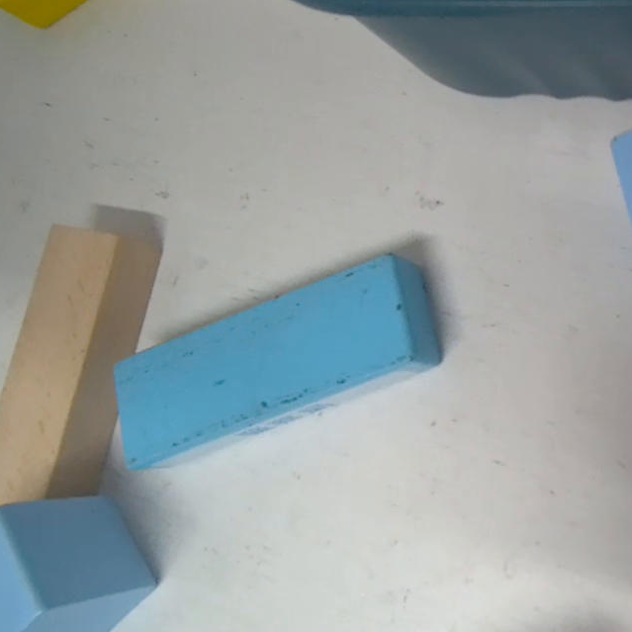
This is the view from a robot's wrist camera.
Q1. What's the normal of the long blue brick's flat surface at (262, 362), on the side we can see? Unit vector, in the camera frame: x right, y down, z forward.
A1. (-0.60, -0.13, -0.79)

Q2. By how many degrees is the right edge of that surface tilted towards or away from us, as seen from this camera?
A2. 40 degrees towards us.

